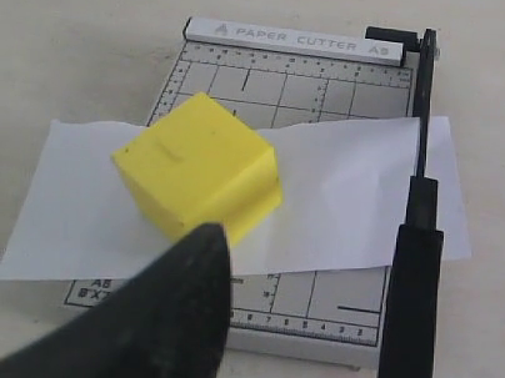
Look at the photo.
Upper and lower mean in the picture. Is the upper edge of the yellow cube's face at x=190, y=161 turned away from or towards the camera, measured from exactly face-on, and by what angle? away from the camera by 34°
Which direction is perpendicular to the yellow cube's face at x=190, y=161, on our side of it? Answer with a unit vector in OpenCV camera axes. (-0.12, -0.51, -0.85)
